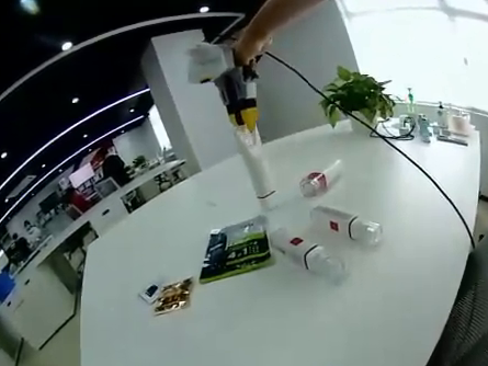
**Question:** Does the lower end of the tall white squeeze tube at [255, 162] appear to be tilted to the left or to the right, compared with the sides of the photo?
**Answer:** To the right.

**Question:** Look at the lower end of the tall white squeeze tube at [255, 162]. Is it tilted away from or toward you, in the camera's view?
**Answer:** Away from me.

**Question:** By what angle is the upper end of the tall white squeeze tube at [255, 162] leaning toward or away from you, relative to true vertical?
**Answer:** Away from me by 2°.

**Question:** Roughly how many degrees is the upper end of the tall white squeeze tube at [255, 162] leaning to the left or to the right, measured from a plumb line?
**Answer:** To the left by 1°.

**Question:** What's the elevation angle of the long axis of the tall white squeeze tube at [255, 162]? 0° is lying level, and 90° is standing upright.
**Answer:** 88°.

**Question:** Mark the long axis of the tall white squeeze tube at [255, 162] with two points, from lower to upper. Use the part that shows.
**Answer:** [267, 200] and [242, 125]

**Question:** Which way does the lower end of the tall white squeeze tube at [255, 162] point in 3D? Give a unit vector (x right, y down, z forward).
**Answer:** x=0.33, y=0.92, z=0.23

